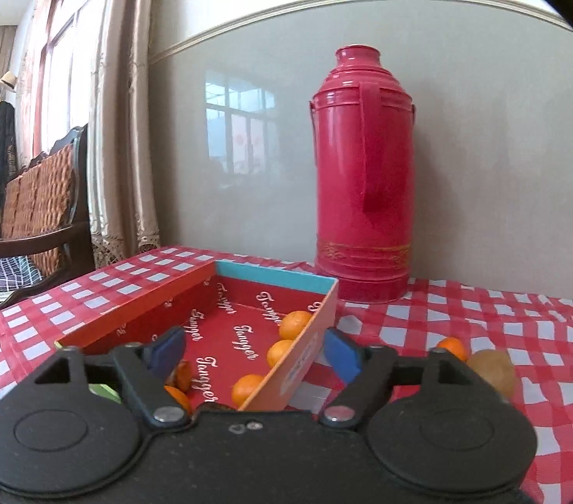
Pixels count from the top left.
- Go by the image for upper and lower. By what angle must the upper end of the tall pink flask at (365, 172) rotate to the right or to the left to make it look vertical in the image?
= 0°
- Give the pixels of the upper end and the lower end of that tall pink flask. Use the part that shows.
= (358, 45) and (357, 301)
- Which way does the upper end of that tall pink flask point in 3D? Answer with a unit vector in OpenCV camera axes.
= (-0.01, -0.95, -0.33)
